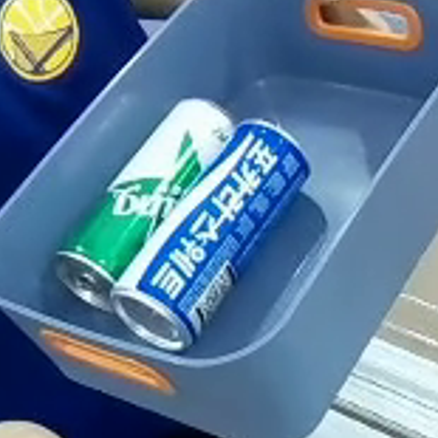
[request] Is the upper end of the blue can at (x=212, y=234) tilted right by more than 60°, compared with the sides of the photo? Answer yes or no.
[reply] No
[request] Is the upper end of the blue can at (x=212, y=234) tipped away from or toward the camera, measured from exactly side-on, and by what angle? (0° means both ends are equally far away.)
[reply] 26° away
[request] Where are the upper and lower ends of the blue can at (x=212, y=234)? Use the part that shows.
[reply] (x=288, y=134) and (x=139, y=336)
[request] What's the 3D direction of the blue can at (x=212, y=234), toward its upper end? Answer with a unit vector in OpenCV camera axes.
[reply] x=0.53, y=-0.72, z=0.45
